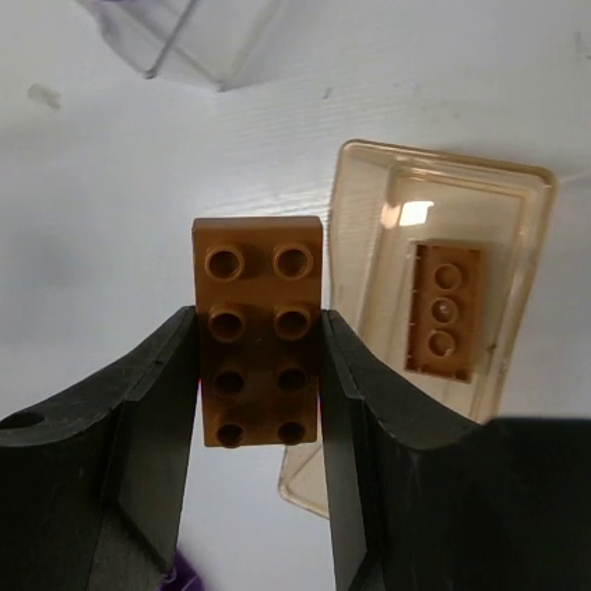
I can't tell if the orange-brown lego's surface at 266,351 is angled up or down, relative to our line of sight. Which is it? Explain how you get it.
Normal (right, down, forward): x=0.08, y=0.33, z=-0.94
Result: Down.

